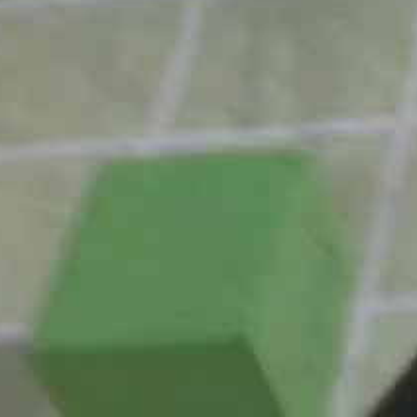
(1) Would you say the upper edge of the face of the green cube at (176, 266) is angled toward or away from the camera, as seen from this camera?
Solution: Away
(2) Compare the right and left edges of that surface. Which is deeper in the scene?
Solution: Left
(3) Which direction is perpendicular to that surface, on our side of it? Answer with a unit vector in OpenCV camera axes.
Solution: x=-0.28, y=-0.65, z=-0.71
